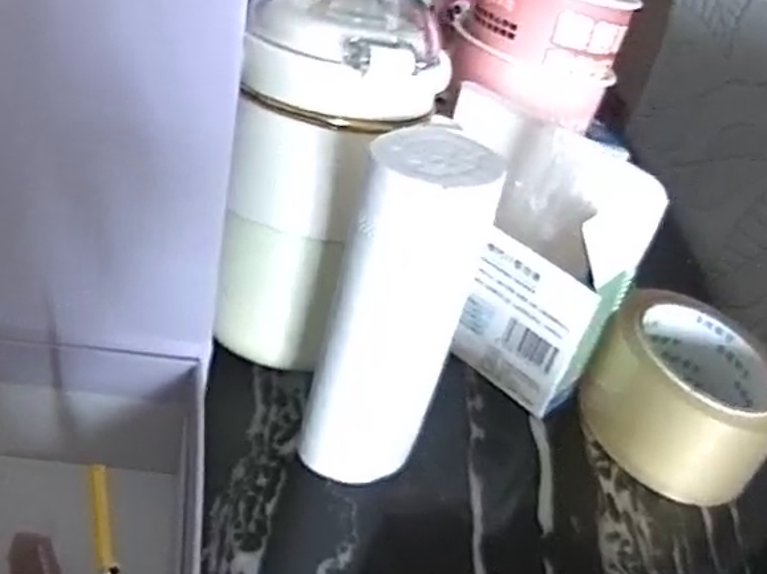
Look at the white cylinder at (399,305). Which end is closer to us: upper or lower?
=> upper
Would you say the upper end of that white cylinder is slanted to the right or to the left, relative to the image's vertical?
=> right
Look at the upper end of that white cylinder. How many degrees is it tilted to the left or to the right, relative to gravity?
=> 1 degree left
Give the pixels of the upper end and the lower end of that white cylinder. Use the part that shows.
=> (451,127) and (342,483)
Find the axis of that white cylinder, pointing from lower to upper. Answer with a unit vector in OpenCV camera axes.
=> x=0.24, y=-0.81, z=-0.53
